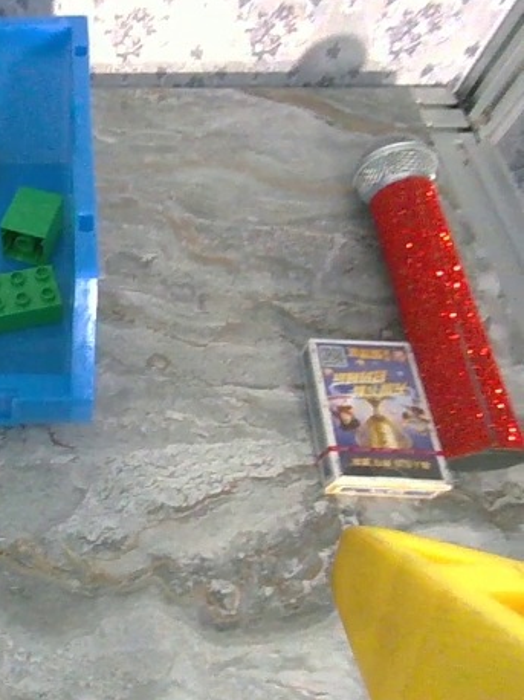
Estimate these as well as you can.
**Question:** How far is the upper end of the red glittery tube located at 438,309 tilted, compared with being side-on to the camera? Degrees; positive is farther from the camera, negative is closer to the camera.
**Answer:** 28

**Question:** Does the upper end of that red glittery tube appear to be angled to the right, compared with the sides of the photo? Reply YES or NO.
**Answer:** NO

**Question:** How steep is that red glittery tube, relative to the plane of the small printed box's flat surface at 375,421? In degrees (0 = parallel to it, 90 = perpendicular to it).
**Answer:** 2 degrees

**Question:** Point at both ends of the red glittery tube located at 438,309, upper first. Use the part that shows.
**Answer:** 391,172 and 487,455

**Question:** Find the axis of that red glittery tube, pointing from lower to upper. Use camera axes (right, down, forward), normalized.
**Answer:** x=-0.13, y=-0.88, z=0.45

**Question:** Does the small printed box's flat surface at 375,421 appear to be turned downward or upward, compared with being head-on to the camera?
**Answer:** upward

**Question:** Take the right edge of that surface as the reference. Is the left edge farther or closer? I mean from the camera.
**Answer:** closer

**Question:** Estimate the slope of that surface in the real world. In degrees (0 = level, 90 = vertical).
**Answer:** 1 degree

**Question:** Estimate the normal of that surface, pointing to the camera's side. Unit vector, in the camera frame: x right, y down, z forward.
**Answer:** x=0.27, y=-0.50, z=-0.83

